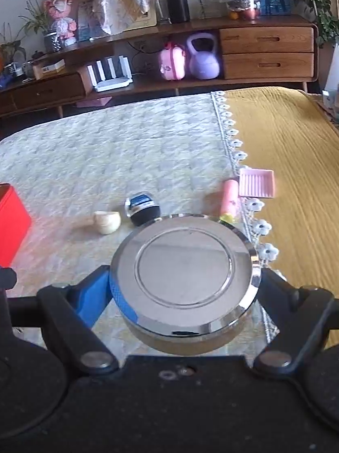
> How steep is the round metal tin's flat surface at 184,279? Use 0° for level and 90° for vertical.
8 degrees.
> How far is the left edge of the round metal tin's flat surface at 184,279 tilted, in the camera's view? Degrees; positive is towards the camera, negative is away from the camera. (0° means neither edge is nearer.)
-6
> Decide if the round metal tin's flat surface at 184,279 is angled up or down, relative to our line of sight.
Up.
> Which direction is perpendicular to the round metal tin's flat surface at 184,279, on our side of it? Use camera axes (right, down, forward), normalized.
[-0.13, -0.60, -0.79]
